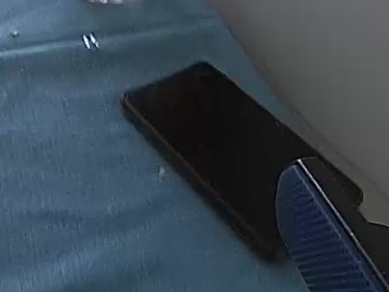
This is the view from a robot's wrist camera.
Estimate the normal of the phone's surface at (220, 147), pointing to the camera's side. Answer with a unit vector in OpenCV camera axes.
[0.03, -0.70, -0.71]
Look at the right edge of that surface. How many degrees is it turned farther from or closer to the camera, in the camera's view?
Farther by 5°.
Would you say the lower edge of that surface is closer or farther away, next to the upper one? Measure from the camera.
Closer.
